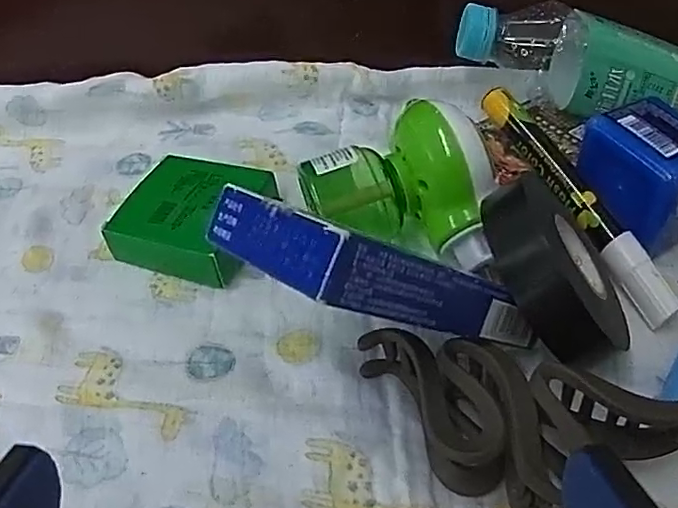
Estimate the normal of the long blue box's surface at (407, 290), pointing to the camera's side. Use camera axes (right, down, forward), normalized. x=0.63, y=0.28, z=-0.72
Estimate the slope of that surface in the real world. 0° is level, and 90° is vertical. 73 degrees
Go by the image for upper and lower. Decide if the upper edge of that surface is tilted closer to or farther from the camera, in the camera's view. closer
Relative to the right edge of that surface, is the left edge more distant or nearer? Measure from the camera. nearer
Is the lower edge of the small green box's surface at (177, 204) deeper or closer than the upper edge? closer
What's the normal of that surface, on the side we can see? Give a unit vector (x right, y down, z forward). x=-0.04, y=-0.71, z=-0.70
